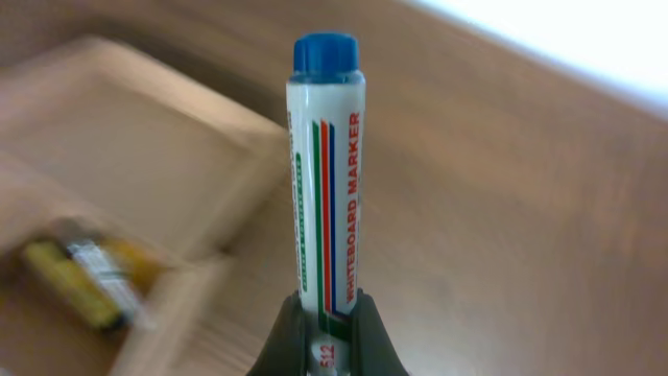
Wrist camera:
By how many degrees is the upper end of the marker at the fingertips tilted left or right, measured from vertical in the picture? 1° left
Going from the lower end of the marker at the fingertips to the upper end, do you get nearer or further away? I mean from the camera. nearer
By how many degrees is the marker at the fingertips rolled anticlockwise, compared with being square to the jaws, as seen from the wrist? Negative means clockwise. 1
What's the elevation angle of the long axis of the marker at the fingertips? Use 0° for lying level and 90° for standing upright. 24°
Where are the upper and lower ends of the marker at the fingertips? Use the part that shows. (324, 33) and (329, 375)
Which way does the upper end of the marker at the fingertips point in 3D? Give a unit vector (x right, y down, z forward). (-0.01, -0.94, -0.34)
